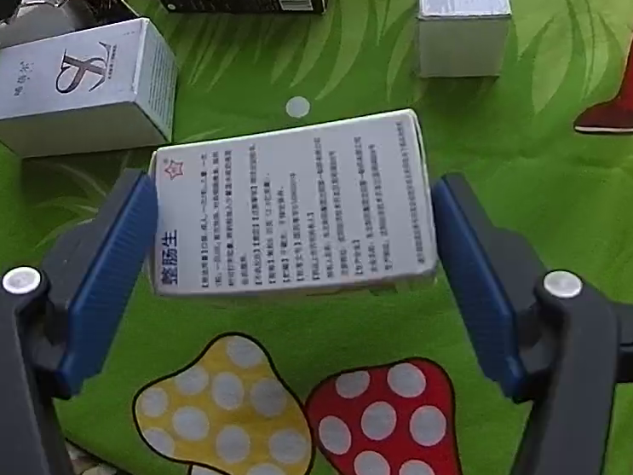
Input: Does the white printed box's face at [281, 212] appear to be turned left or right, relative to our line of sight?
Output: Left
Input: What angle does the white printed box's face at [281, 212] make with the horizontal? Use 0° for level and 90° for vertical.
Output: 3 degrees
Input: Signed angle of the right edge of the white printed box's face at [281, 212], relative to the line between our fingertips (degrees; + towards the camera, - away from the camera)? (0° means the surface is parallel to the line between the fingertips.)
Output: 11
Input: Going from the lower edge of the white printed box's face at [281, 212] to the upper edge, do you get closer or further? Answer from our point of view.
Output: Further
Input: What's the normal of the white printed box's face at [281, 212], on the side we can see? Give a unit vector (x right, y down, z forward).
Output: [-0.15, -0.22, -0.96]
